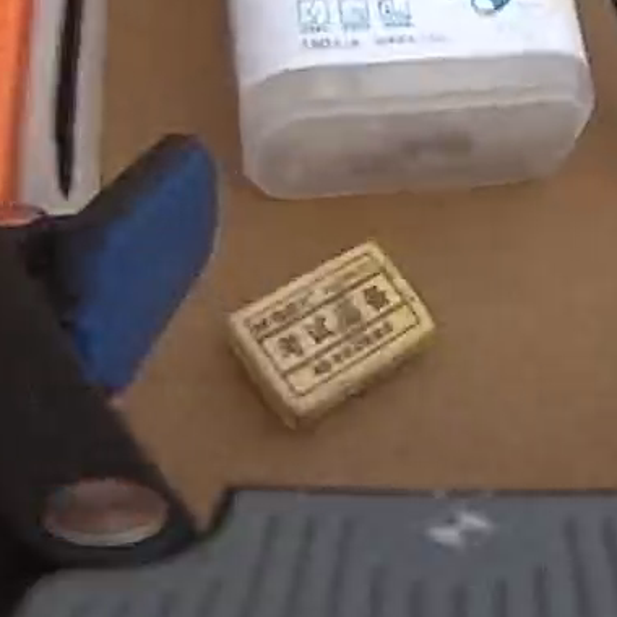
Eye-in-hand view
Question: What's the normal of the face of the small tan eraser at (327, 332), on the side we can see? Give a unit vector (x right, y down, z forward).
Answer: x=0.08, y=-0.31, z=-0.95

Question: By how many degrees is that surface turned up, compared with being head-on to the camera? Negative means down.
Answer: 17

